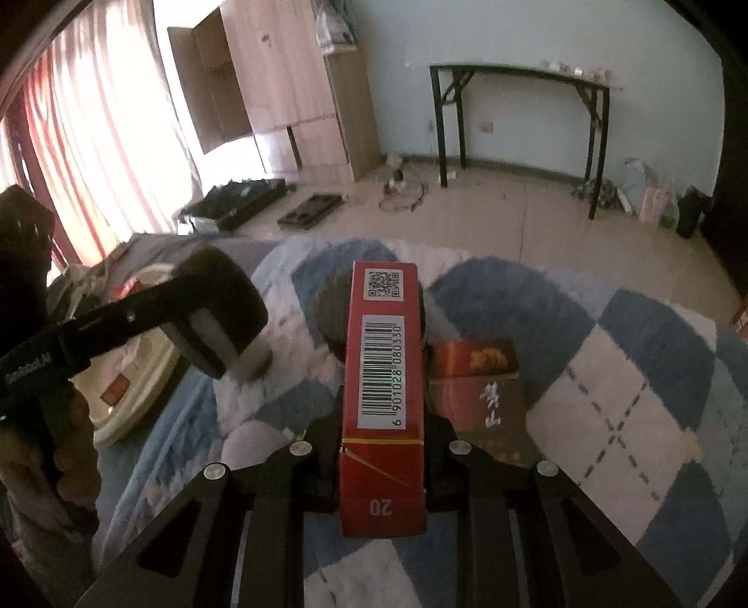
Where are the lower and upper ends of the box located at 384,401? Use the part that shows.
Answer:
381,538 and 385,262
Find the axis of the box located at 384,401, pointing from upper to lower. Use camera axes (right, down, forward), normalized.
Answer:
(-0.02, 0.84, -0.54)
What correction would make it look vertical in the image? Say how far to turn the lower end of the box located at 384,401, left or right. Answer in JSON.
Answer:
{"turn": "right", "degrees": 1}
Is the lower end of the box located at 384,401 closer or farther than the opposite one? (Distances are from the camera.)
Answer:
closer
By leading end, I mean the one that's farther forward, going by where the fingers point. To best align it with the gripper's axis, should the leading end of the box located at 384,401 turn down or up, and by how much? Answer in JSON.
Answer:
{"turn": "down", "degrees": 44}
